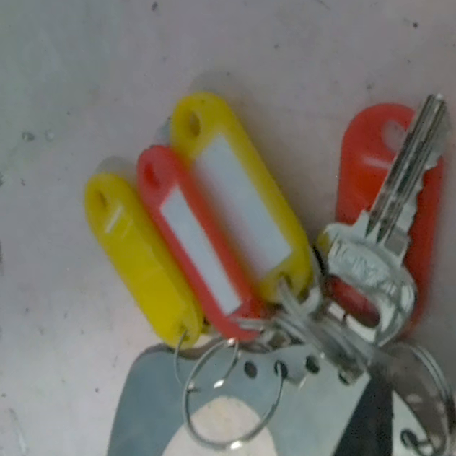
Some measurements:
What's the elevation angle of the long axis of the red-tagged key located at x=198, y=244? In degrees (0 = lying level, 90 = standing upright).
1°

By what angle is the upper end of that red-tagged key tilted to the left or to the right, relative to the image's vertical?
left by 29°

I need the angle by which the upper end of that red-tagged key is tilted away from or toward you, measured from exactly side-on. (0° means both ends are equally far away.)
away by 5°

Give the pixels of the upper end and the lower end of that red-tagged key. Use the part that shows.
x=145, y=149 and x=250, y=339

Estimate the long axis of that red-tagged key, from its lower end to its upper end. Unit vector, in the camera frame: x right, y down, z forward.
x=-0.50, y=-0.86, z=0.09

